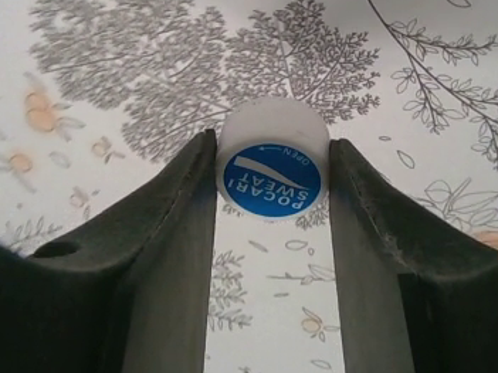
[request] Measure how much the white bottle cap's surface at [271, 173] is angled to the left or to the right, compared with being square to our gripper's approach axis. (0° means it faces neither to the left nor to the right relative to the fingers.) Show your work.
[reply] Normal (right, down, forward): [-0.06, 0.67, -0.74]
Fingers: [0.04, -0.87, 0.48]
Result: 1° left.
